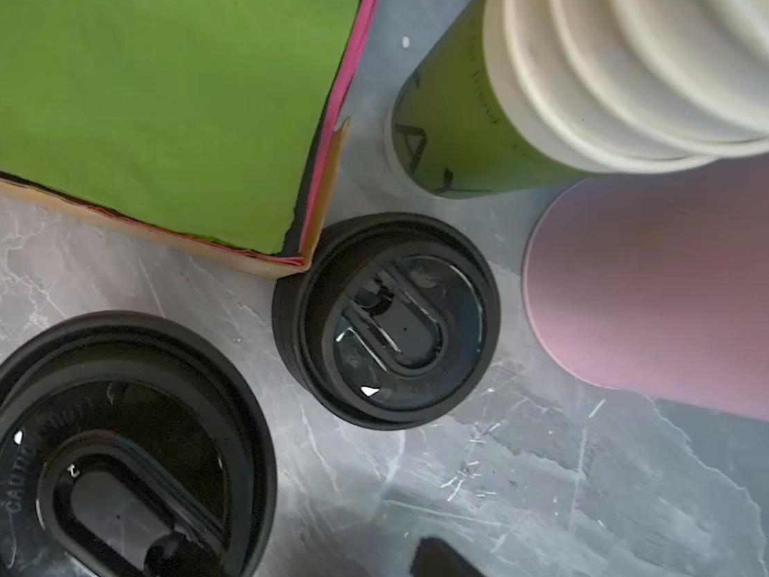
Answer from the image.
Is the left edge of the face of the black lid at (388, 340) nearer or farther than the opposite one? Nearer.
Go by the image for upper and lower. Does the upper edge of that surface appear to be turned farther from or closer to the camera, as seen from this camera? Closer to the camera.
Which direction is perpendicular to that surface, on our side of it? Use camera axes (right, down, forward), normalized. x=0.40, y=0.14, z=-0.91
